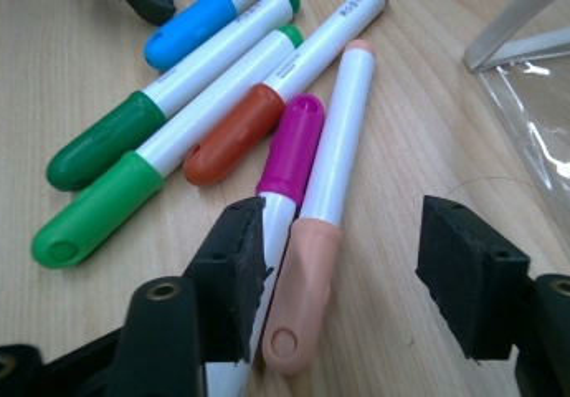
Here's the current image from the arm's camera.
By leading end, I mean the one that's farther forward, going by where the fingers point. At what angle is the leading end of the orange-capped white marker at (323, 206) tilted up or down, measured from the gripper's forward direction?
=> Up by 47 degrees
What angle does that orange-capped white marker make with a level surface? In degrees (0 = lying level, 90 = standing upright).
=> 1 degree
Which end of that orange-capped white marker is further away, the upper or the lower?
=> Upper
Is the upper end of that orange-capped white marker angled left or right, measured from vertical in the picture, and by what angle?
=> Right by 14 degrees
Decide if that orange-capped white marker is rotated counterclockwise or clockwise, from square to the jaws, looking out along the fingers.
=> Clockwise
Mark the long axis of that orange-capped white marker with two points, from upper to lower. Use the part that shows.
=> (363, 41) and (281, 373)
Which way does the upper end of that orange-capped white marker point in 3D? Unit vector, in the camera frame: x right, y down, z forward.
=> x=0.26, y=-0.88, z=0.40
